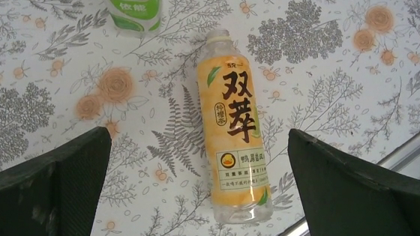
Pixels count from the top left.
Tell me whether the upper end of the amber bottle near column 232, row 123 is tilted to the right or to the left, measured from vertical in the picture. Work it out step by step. Ends: upper column 215, row 30; lower column 249, row 222
Result: Left
